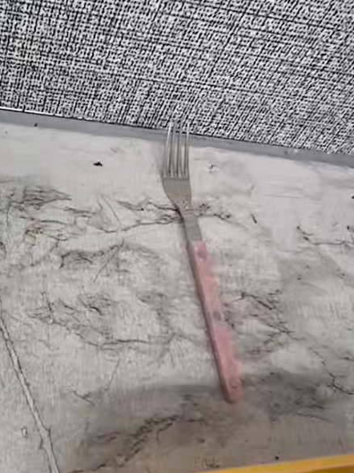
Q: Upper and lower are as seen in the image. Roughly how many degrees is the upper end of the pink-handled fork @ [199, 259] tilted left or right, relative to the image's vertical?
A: 15° left
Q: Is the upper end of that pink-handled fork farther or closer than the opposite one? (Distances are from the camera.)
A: farther
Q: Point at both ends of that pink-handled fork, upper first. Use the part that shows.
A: [164, 128] and [236, 401]
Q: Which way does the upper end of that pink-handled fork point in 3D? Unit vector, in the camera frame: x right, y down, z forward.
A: x=-0.22, y=-0.88, z=0.42
